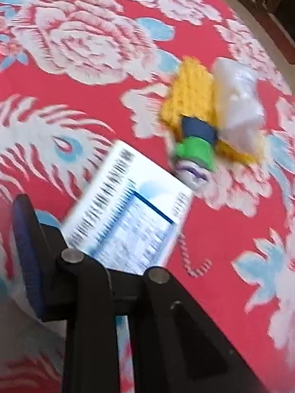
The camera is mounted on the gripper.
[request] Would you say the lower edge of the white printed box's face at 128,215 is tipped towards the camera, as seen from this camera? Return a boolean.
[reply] True
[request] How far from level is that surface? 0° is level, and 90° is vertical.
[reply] 3 degrees
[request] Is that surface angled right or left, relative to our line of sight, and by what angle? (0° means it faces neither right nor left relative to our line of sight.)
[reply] Right by 27 degrees
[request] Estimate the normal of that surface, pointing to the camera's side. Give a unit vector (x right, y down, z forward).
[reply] x=0.49, y=-0.28, z=-0.82
